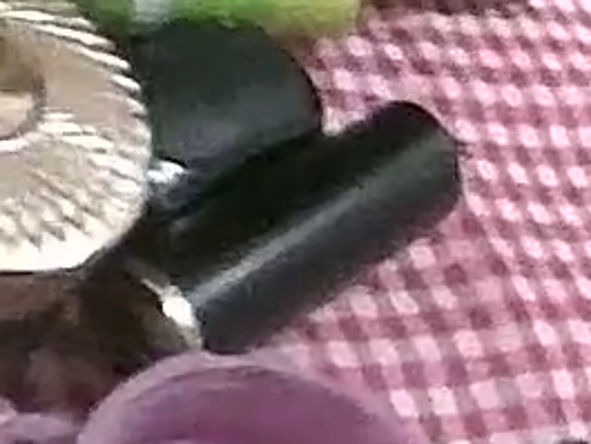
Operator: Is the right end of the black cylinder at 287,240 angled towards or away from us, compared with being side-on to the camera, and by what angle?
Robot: 48 degrees away
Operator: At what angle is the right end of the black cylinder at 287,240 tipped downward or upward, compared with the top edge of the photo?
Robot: 30 degrees up
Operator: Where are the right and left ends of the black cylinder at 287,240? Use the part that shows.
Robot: 453,142 and 117,334
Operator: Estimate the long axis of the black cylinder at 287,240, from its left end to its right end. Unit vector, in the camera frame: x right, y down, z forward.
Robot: (0.60, -0.32, 0.74)
